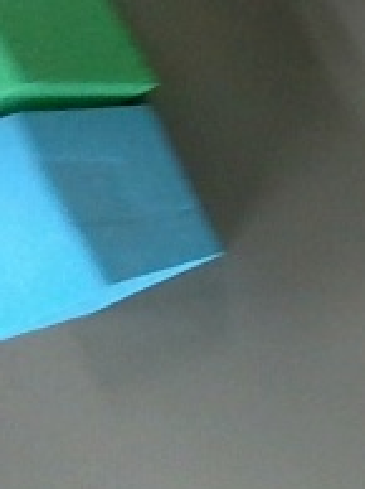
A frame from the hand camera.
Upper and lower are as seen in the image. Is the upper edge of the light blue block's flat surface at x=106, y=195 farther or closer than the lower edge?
farther
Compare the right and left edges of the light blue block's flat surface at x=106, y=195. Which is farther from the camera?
the right edge
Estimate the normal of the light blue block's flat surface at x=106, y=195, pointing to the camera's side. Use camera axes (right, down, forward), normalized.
[0.72, -0.37, -0.59]
